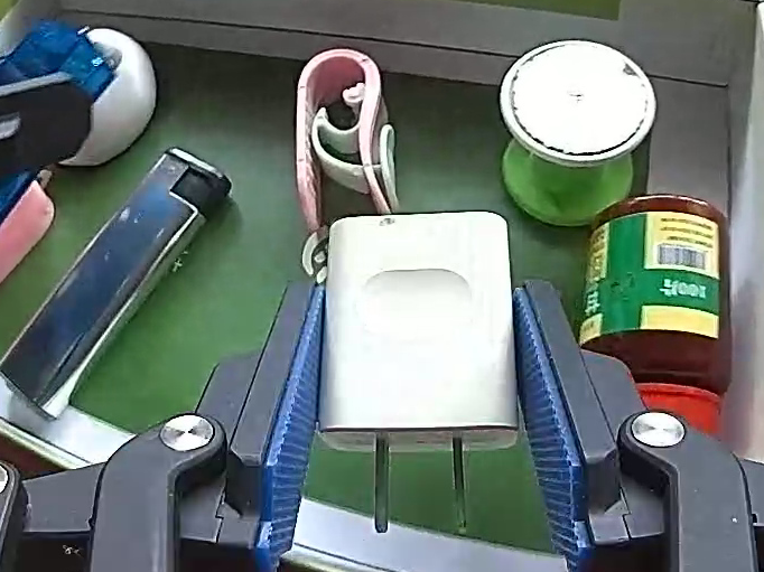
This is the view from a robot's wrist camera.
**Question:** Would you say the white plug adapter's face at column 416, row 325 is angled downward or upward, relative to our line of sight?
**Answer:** up

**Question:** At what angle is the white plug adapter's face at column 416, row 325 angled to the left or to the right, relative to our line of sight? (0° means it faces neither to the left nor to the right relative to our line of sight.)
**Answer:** 4° left

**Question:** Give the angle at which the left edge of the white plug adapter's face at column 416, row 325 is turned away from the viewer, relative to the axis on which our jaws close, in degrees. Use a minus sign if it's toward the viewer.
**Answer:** 4

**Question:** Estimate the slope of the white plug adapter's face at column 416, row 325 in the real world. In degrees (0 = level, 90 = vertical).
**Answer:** 2°

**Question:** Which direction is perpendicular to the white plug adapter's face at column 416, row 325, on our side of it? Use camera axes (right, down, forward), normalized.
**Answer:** x=-0.11, y=-0.41, z=-0.91

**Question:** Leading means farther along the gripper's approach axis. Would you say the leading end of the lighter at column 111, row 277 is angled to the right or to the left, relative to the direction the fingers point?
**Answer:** right

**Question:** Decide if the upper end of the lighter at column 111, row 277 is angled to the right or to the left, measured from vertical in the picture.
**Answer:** right

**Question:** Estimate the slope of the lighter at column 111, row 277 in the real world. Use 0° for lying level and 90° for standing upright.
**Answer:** 1°

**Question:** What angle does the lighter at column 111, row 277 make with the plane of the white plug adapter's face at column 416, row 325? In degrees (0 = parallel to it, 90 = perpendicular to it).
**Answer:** 1°

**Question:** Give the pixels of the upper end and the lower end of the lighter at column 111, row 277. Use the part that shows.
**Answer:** column 206, row 159 and column 22, row 397

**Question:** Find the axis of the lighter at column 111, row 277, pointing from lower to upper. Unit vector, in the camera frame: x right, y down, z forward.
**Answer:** x=0.52, y=-0.81, z=0.29

